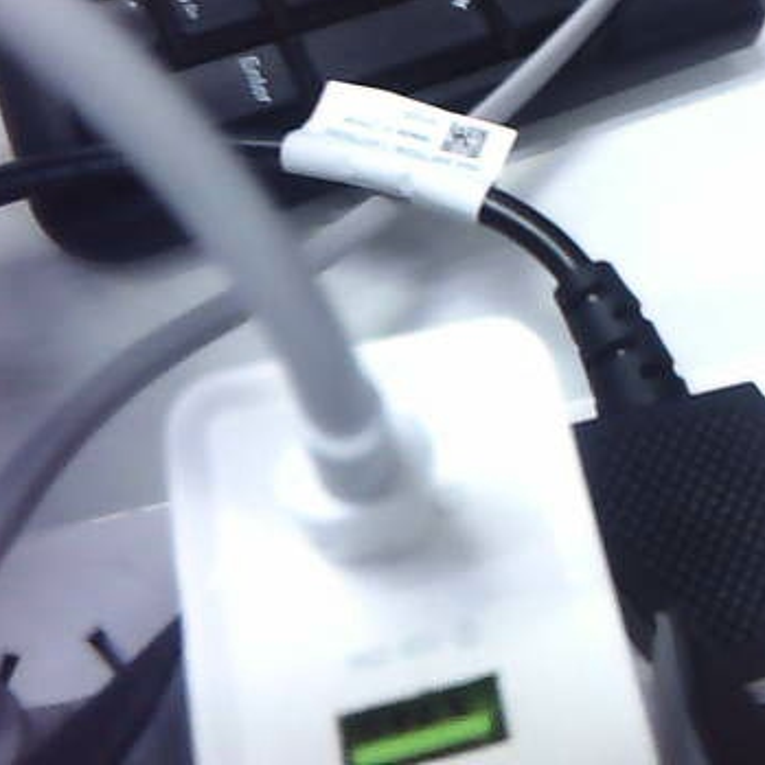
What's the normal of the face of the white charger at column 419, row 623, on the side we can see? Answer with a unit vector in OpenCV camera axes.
x=-0.08, y=-0.27, z=-0.96

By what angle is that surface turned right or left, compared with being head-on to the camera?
2° left

